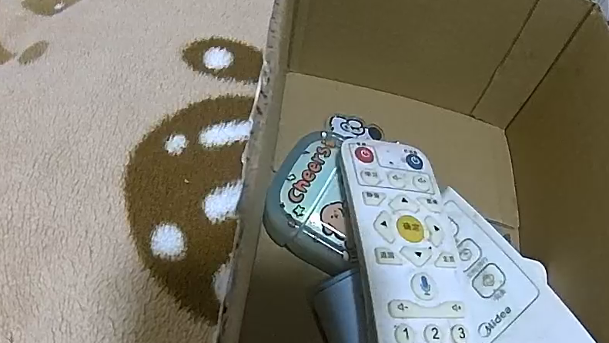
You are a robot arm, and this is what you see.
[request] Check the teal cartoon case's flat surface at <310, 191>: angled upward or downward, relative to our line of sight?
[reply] Upward
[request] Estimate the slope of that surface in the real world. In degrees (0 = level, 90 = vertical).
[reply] 8 degrees
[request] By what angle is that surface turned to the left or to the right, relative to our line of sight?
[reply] 6 degrees to the right
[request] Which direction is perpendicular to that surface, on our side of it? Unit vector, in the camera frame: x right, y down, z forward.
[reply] (0.08, -0.48, -0.87)
